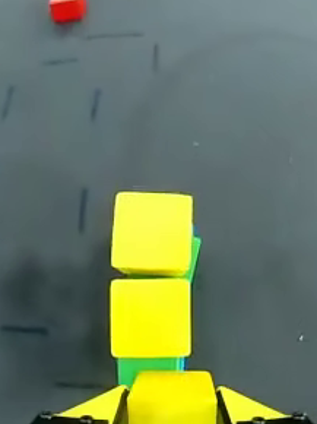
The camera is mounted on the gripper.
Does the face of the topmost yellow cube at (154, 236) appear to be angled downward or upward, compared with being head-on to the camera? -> Up.
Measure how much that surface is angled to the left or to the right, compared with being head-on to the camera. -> Right by 1°.
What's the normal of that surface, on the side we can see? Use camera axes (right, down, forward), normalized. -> x=0.03, y=-0.29, z=-0.96
